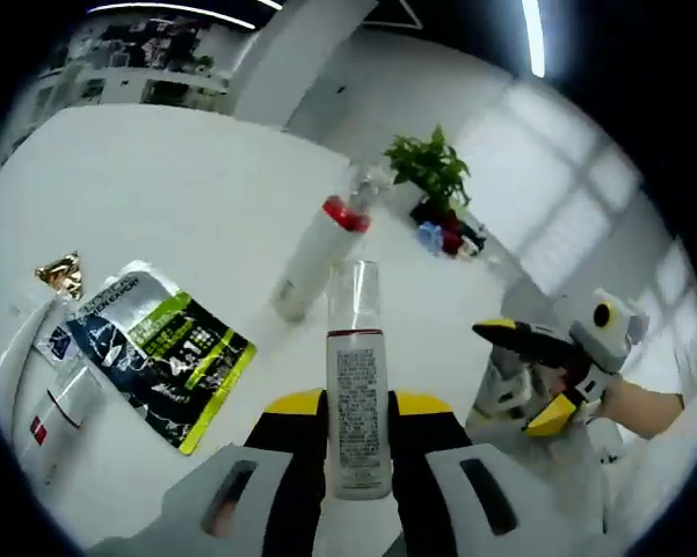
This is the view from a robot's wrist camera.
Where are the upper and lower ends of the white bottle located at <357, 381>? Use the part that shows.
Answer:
<351, 261> and <362, 499>
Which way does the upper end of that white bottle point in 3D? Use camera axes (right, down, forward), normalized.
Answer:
[-0.03, -0.90, 0.43]
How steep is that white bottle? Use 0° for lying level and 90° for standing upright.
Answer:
22°.
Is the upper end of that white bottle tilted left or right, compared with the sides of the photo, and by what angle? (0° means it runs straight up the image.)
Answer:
Left by 2°.
